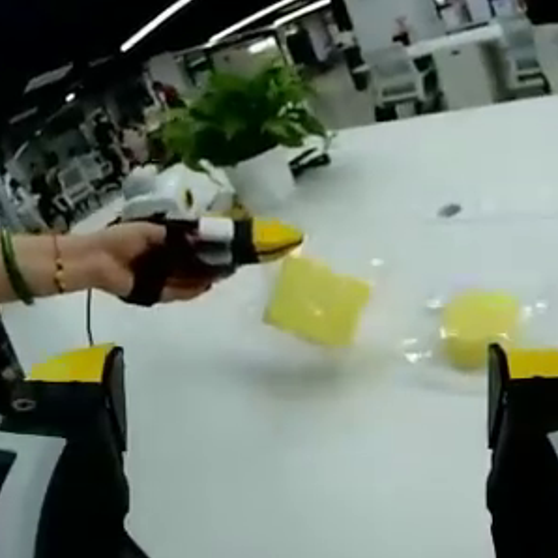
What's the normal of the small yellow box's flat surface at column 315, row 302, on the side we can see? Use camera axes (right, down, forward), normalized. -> (0.10, 0.09, -0.99)
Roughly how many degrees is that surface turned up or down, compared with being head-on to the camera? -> 9° down
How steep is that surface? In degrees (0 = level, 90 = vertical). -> 69°
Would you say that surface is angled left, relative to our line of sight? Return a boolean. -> False
